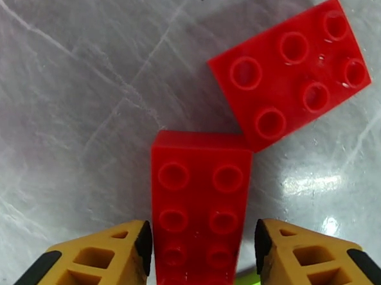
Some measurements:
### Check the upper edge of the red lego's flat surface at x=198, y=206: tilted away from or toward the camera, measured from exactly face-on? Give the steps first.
Normal (right, down, forward): (-0.05, 0.24, -0.97)
Result: Toward the camera

